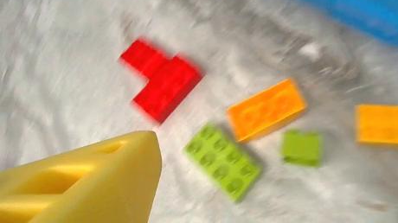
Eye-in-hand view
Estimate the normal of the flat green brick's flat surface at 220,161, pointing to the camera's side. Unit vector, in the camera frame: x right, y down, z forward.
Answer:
(-0.30, -0.32, -0.90)
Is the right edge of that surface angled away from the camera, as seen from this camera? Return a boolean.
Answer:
false
